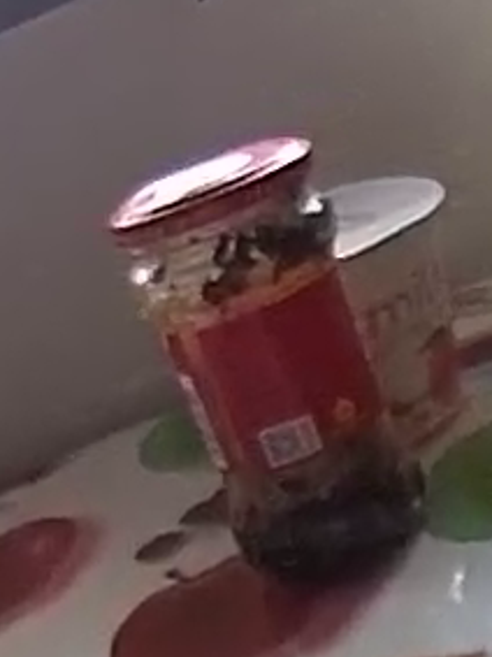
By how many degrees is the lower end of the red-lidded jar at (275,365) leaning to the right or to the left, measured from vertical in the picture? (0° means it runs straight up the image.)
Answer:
right by 20°
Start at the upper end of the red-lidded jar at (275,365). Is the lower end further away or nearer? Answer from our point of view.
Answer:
further away
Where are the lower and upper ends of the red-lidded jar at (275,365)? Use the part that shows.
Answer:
(353,571) and (201,160)
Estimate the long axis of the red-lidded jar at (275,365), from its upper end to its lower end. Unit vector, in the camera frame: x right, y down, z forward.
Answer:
[0.35, 0.90, 0.27]
